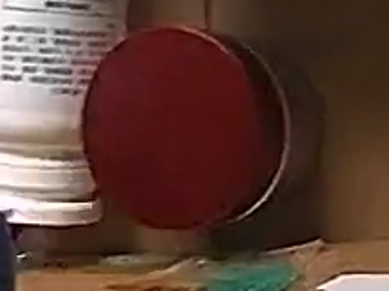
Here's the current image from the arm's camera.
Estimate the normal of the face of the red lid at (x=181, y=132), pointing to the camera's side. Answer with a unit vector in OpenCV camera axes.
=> (-0.45, 0.08, -0.89)
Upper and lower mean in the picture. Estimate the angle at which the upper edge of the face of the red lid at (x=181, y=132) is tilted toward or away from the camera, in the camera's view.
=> 5° toward the camera
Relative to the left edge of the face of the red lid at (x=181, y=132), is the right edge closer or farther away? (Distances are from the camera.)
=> Closer
